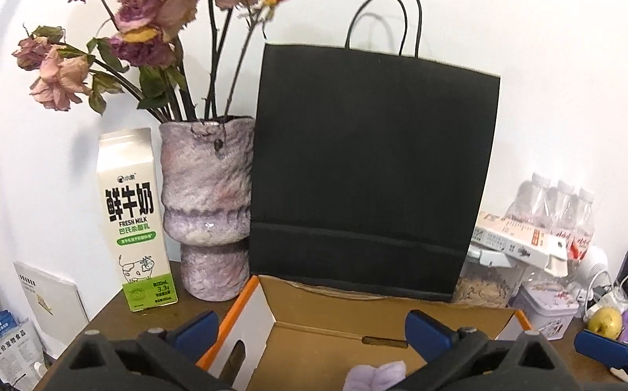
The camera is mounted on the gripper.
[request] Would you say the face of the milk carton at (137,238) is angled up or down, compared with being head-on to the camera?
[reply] down
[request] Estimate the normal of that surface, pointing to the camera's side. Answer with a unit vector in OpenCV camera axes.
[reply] (0.52, 0.27, -0.81)
